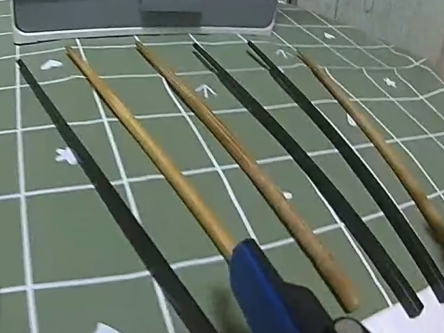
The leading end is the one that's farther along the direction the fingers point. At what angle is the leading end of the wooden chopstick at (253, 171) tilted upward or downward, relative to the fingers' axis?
Up by 24 degrees.

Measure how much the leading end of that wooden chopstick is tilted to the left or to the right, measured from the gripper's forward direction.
Left by 19 degrees.

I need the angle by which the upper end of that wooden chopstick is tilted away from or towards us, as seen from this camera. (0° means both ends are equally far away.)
Away by 39 degrees.

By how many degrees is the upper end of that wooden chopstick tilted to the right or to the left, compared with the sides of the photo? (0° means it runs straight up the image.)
Left by 39 degrees.

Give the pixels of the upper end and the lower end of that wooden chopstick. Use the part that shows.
(137, 41) and (357, 308)

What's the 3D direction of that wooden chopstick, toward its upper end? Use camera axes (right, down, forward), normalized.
x=-0.51, y=-0.64, z=0.57

